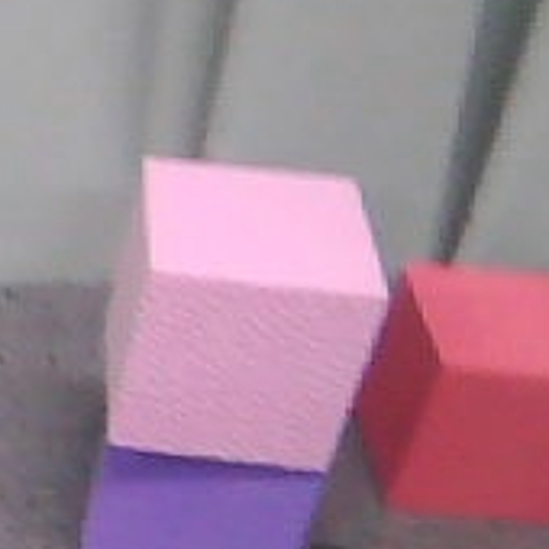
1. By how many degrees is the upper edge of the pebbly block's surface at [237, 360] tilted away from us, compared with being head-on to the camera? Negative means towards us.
-36
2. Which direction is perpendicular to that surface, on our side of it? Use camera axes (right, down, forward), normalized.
(0.05, 0.54, -0.84)
